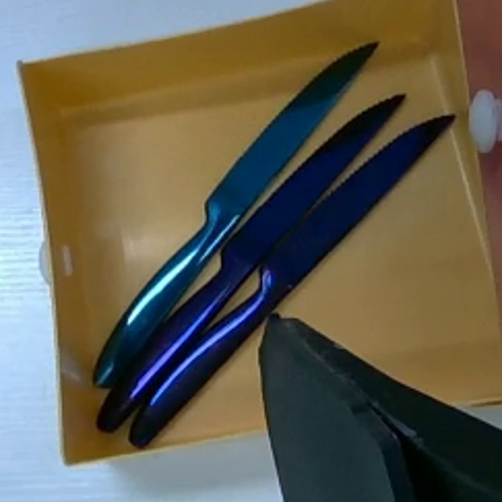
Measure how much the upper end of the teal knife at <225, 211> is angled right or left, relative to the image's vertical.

right by 38°

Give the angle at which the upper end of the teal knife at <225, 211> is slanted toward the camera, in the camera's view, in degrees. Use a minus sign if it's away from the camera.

-12

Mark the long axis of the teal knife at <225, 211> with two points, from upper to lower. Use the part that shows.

<363, 34> and <94, 379>

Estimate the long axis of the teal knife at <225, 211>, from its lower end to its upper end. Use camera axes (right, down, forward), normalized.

x=0.60, y=-0.78, z=0.18

